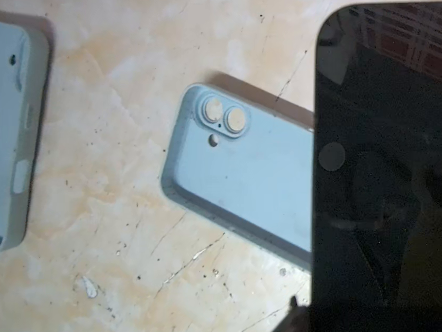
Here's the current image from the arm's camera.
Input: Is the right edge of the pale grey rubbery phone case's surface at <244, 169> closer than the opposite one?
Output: Yes.
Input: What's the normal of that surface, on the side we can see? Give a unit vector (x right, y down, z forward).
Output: [-0.66, 0.04, -0.75]
